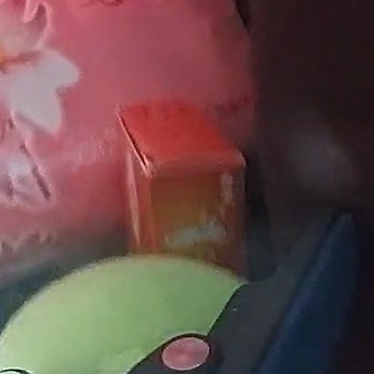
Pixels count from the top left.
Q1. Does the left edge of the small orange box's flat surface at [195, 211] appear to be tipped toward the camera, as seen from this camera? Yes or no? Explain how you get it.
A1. Normal (right, down, forward): x=0.28, y=0.35, z=-0.90
Result: yes

